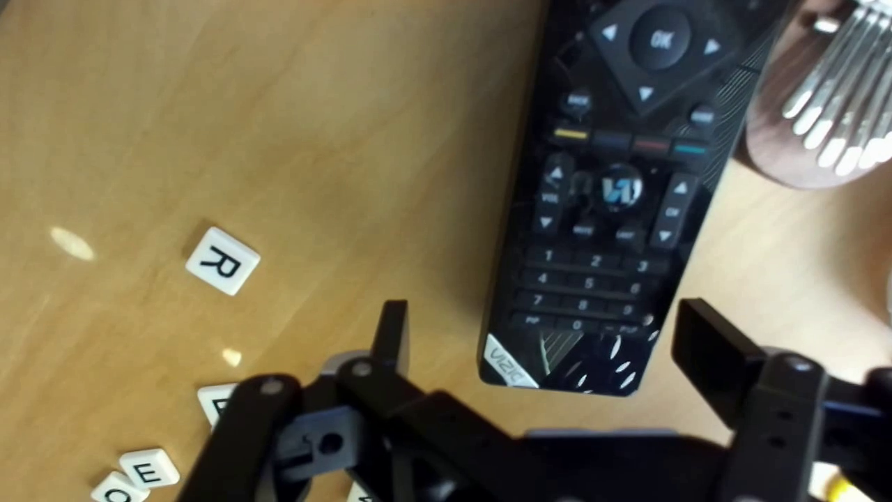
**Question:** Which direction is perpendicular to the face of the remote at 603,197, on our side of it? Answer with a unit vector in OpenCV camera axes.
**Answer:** (-0.06, 0.45, -0.89)

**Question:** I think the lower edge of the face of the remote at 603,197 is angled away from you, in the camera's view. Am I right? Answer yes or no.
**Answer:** Yes.

